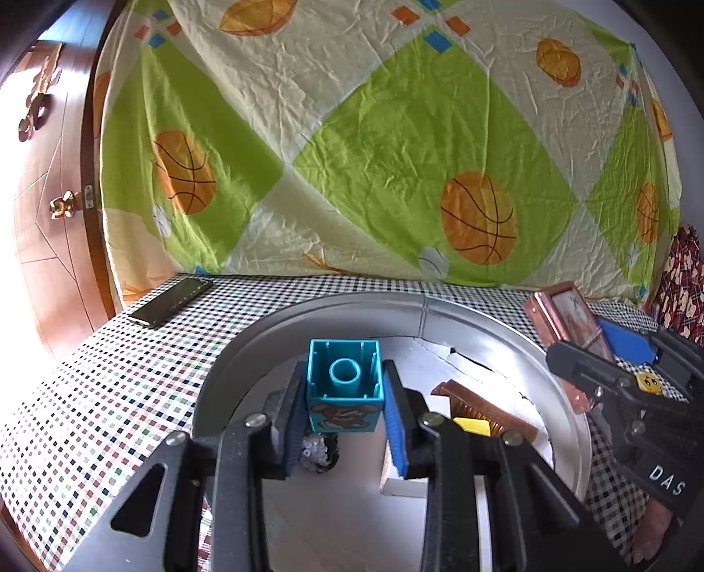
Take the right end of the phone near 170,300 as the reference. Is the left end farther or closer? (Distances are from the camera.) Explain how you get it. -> Ends: left 132,326; right 210,276
Axis, right to left (right, down, forward): (-0.27, 0.40, -0.88)
Result: Closer.
